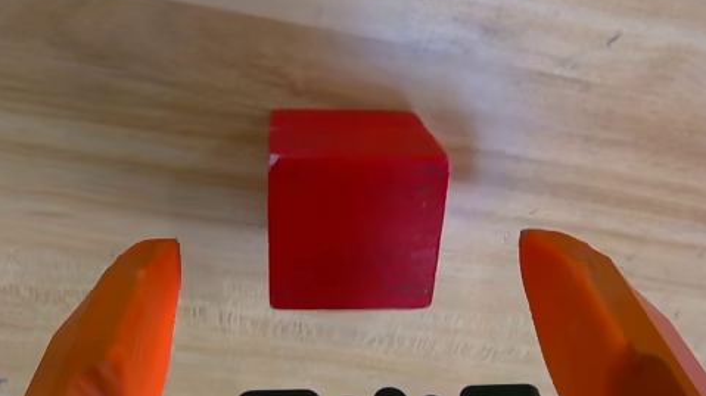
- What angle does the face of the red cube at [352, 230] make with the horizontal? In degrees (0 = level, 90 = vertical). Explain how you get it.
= Normal (right, down, forward): [0.10, 0.41, -0.91]
Up: [0.11, 0.40, -0.91]
Result: 1 degree
